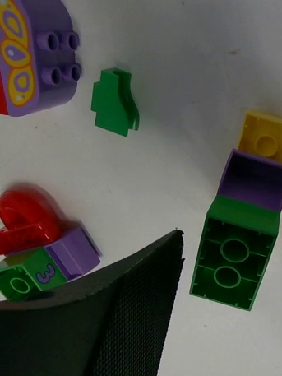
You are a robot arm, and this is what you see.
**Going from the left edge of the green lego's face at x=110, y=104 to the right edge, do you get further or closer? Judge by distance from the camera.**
closer

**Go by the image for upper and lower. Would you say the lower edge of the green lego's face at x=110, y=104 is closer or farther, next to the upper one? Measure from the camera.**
farther

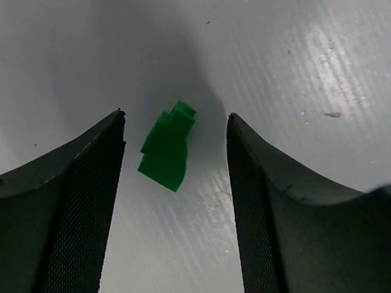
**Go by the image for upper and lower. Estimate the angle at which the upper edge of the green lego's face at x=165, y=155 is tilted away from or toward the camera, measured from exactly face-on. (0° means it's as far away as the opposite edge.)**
toward the camera by 20°

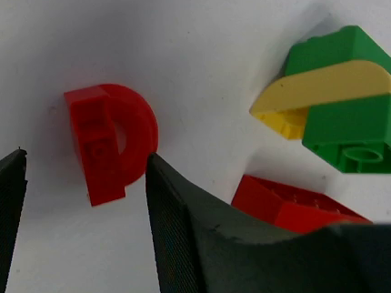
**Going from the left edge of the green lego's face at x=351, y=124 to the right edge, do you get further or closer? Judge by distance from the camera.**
closer

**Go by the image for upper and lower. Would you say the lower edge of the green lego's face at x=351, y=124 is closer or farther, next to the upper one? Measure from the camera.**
closer

